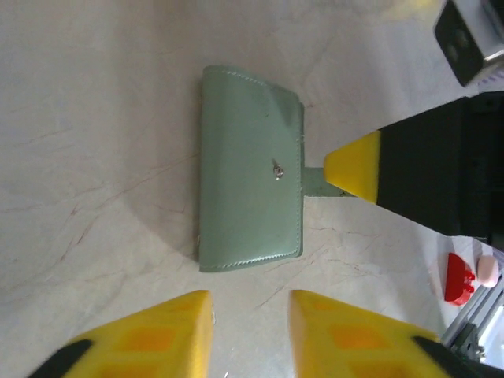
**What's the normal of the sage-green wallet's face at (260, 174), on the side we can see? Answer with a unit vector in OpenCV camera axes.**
(0.63, 0.00, -0.77)

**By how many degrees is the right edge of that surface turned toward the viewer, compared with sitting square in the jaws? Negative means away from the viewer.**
-39

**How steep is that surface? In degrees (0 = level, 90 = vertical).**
3 deg

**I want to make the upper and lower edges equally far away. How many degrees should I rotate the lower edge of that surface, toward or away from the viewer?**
turn it 3 deg away from the viewer

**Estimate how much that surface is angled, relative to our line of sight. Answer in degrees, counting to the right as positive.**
41

